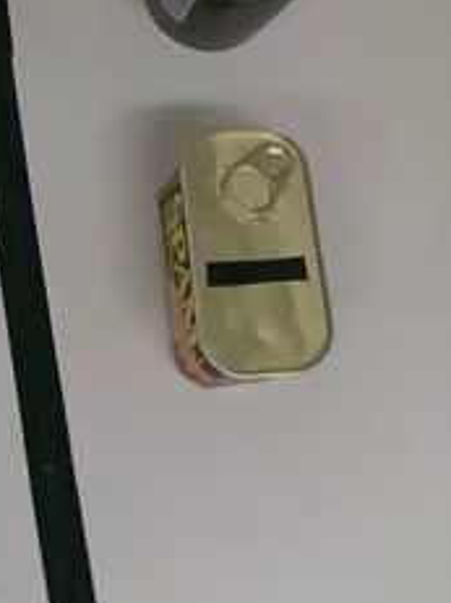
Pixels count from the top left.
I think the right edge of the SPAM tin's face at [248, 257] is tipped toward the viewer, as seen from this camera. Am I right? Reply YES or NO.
NO
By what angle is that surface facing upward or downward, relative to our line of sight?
upward by 14°
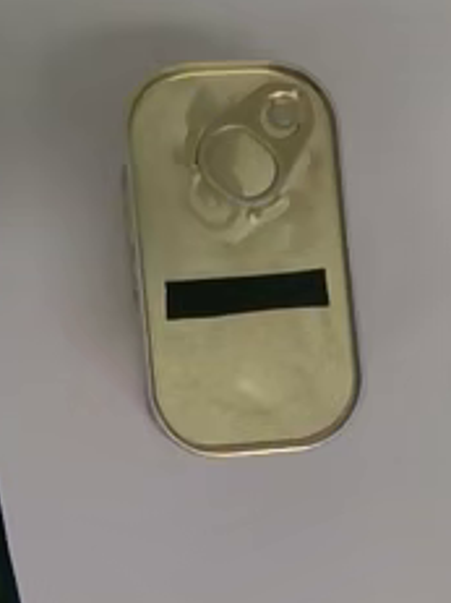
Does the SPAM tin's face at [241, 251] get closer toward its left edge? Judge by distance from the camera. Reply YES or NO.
YES
